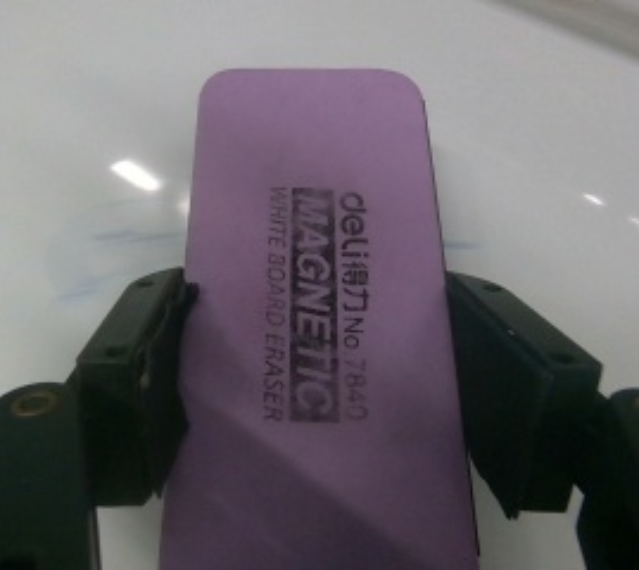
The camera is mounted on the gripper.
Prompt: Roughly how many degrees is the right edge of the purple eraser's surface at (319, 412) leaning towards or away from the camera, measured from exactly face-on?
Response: 4 deg away from the camera

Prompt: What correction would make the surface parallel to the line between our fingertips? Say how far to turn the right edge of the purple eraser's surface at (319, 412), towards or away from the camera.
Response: turn it 3 deg away from the camera

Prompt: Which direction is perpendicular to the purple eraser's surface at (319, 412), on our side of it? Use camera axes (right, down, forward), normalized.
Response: x=0.07, y=-0.32, z=-0.95

